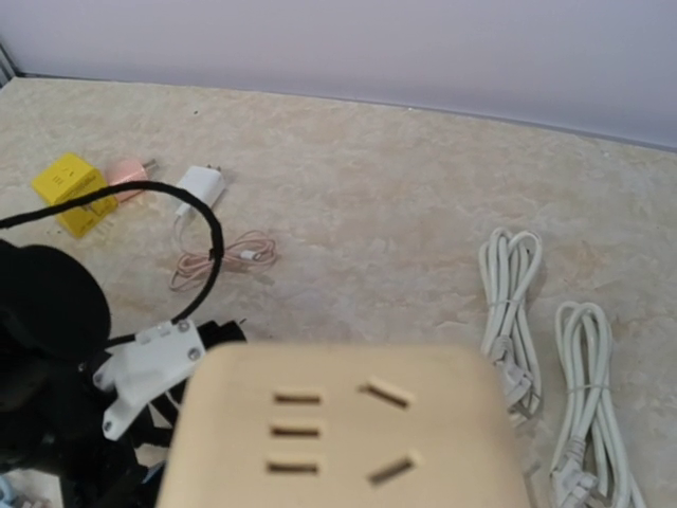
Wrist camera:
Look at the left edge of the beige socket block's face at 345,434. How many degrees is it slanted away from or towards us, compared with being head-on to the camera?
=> Towards by 3°
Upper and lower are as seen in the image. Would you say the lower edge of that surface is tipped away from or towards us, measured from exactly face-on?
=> Towards
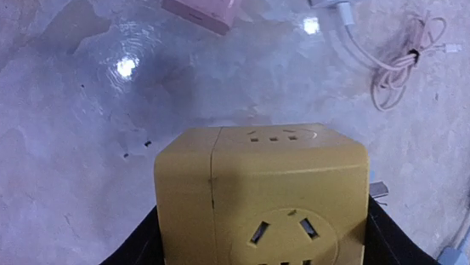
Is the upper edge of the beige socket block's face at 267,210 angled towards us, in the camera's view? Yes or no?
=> Yes
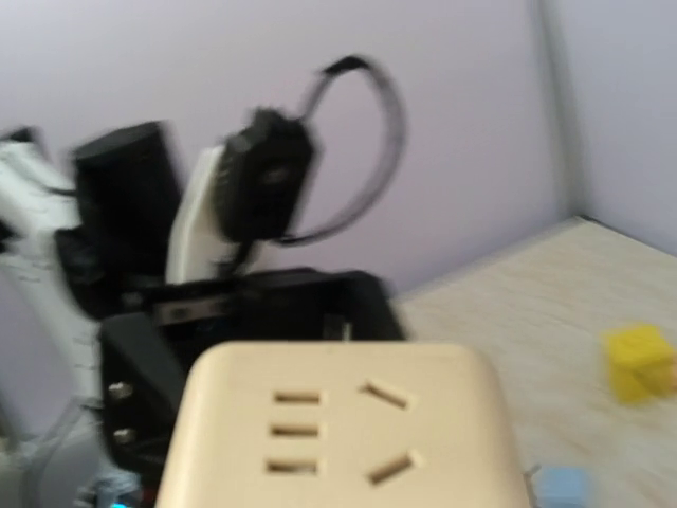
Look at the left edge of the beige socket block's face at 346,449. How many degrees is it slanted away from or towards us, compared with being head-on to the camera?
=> Away by 1°
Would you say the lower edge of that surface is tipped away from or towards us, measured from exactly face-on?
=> Towards
